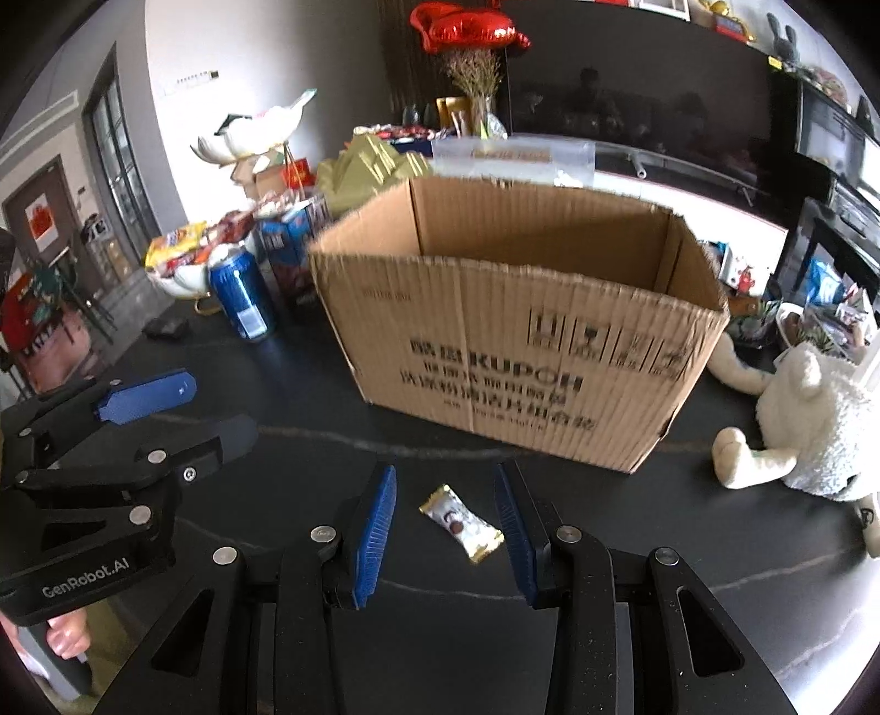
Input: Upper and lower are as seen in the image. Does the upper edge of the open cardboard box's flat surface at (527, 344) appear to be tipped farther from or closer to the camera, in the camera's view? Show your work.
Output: Normal (right, down, forward): x=-0.40, y=0.69, z=-0.60
Result: Closer
